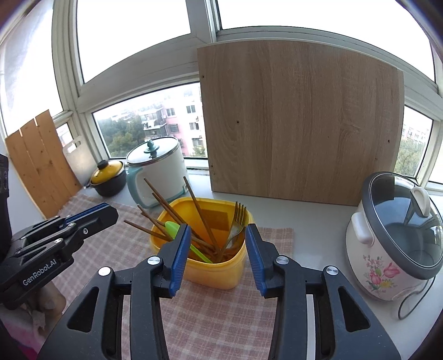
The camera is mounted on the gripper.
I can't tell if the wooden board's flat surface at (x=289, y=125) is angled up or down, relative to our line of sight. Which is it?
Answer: Down.
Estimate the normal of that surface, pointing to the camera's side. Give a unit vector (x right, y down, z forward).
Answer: x=-0.31, y=0.46, z=-0.83
